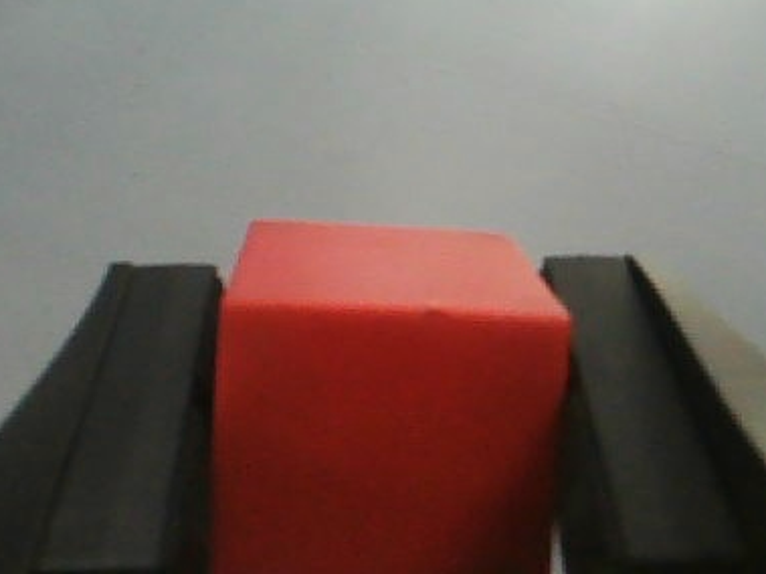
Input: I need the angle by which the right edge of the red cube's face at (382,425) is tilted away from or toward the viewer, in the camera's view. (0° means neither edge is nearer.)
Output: 6° away from the viewer.
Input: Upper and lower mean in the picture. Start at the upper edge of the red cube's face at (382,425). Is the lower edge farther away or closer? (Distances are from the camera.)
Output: Farther away.
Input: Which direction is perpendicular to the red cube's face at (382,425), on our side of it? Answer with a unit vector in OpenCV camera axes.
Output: [0.09, 0.45, -0.89]
